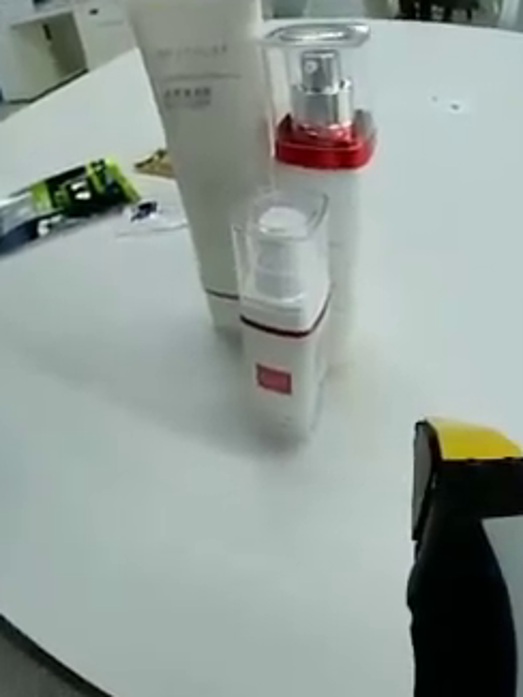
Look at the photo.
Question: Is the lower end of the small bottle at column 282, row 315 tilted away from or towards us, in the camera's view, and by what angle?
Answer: away by 44 degrees

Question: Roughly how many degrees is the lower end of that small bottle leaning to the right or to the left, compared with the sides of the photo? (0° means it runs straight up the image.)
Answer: right by 1 degree

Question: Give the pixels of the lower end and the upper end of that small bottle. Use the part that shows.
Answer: column 282, row 438 and column 277, row 191

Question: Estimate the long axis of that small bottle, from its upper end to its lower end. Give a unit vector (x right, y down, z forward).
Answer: (0.04, 0.72, 0.69)

